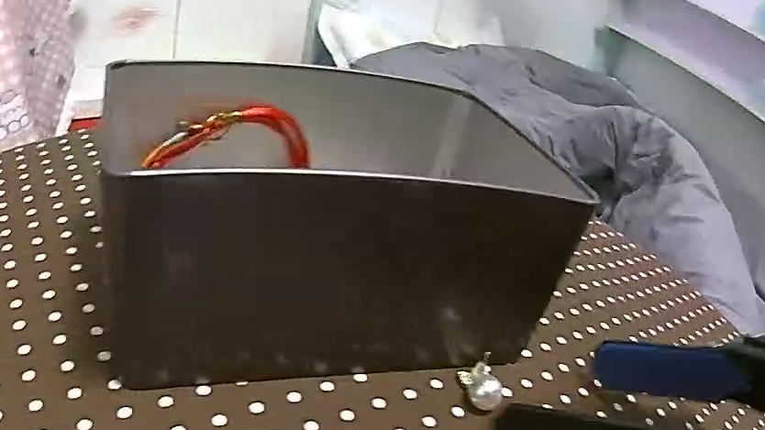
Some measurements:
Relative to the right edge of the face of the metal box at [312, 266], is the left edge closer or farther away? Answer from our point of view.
Closer
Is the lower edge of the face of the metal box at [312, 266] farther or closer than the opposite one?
Farther
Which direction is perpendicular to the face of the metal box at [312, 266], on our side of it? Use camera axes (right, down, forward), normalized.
[0.35, 0.52, -0.78]
